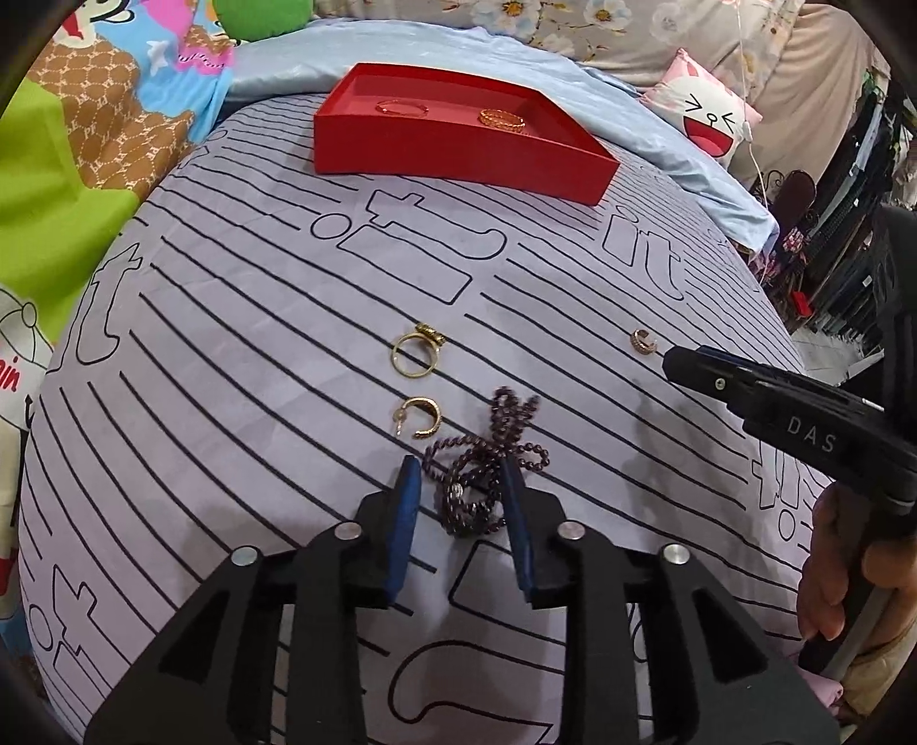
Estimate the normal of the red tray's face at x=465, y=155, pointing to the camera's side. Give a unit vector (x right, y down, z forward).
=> (0.11, 0.88, -0.45)
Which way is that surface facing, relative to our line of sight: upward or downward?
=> Downward.
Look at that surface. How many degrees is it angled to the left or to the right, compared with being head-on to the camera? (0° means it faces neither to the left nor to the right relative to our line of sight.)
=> 8° to the right.
